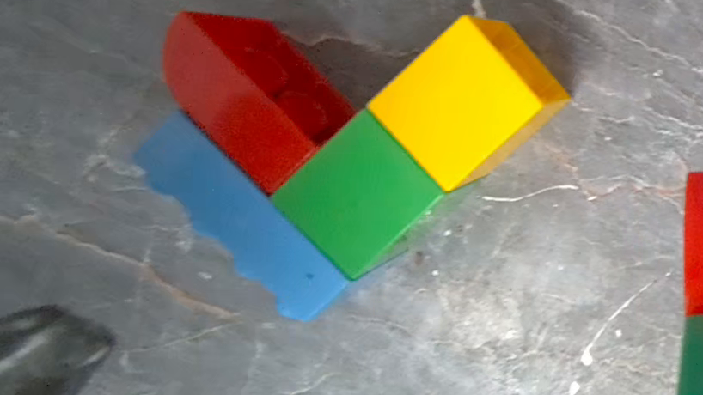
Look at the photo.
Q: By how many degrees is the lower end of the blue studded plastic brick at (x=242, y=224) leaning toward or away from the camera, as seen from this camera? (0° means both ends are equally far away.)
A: Toward the camera by 14°.
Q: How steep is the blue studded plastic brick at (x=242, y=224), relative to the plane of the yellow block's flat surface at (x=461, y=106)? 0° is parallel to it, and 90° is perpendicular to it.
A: 1°.
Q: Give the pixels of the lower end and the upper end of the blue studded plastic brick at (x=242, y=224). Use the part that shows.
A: (x=324, y=309) and (x=148, y=126)
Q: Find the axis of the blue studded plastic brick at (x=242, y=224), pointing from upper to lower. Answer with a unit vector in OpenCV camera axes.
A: x=0.60, y=0.77, z=-0.20
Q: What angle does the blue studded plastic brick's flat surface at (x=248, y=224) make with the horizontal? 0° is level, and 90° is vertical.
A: 1°.
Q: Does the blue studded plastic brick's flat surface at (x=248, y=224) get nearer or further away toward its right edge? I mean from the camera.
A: Nearer.
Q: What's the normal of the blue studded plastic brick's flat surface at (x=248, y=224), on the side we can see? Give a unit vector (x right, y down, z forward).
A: x=-0.52, y=0.21, z=-0.83
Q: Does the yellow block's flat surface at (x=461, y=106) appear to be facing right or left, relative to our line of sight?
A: Left.
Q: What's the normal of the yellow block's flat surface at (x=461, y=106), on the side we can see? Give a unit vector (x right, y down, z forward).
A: x=-0.53, y=0.21, z=-0.82
